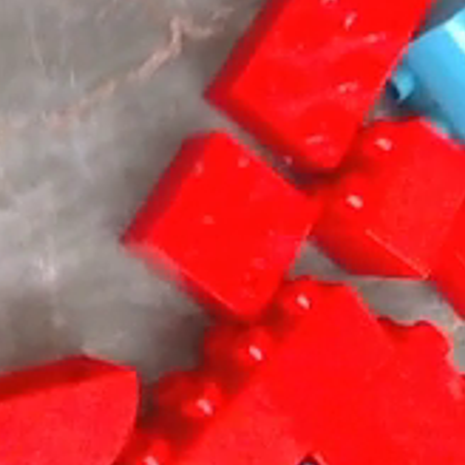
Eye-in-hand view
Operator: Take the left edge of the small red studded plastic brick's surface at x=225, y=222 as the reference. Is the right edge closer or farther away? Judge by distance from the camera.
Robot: farther away
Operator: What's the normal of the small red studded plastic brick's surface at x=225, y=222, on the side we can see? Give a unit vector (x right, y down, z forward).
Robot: [0.34, 0.02, -0.94]
